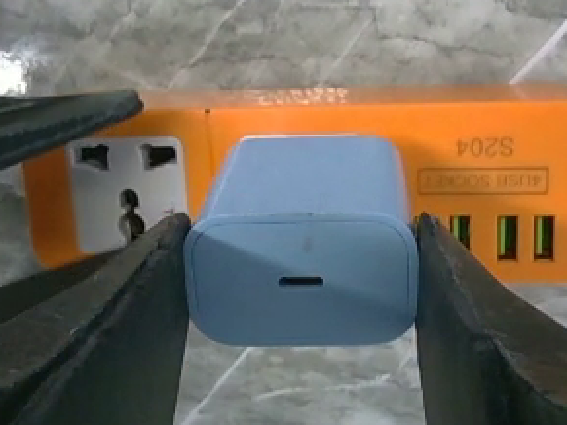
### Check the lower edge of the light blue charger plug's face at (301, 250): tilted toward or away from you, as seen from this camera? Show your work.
Normal (right, down, forward): (-0.10, 0.40, -0.91)
Result: Away from me

